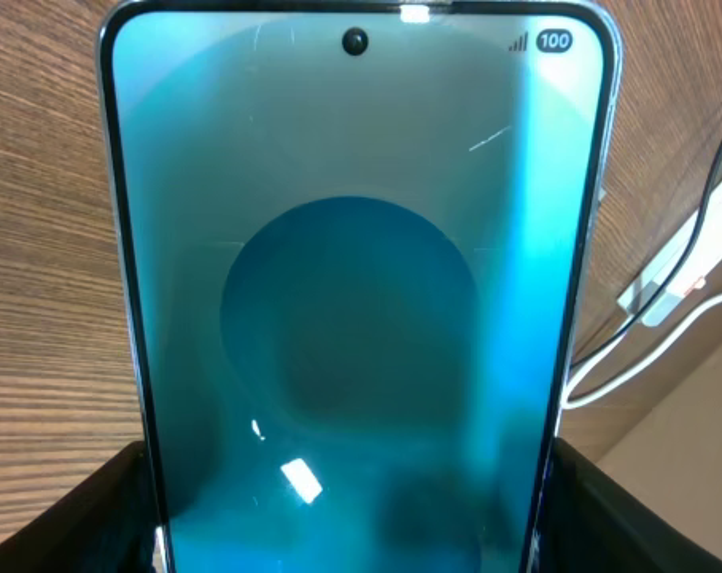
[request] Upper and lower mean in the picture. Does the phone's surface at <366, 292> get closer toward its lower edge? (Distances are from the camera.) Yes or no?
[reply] no
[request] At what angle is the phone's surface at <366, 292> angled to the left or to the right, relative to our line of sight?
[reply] 0°
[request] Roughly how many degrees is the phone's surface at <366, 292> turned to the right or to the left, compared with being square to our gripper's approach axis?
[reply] to the left by 2°
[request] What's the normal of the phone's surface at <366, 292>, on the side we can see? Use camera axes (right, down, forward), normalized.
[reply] (-0.01, 0.32, -0.95)
